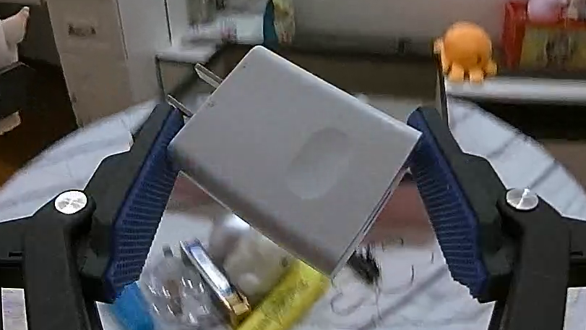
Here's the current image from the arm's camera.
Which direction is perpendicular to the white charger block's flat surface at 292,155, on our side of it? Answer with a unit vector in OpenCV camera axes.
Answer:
[-0.15, -0.23, -0.96]
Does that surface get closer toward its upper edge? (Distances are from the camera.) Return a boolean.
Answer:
false
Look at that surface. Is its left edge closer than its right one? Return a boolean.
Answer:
false
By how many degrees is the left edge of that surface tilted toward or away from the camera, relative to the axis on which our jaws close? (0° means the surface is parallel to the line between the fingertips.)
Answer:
away by 9°
